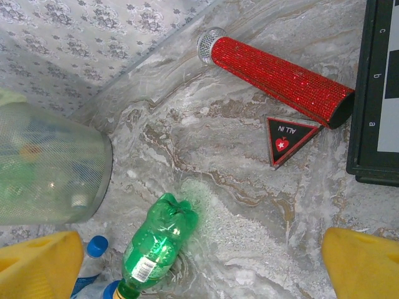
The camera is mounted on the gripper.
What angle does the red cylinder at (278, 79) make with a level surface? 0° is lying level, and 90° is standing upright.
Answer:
2°.
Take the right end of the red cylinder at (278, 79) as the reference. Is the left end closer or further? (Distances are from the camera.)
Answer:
Further.
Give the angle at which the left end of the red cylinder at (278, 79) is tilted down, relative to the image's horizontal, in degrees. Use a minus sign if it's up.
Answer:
-27
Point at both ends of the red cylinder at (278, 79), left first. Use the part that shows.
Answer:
(212, 45) and (349, 115)
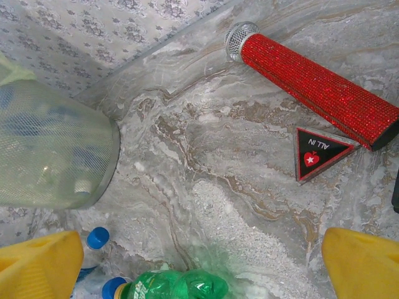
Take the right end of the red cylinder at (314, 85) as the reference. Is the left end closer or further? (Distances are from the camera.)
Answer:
Further.
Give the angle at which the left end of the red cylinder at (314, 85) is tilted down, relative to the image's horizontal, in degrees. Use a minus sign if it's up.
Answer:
-33
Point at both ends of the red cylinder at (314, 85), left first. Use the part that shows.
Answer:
(244, 41) and (394, 137)
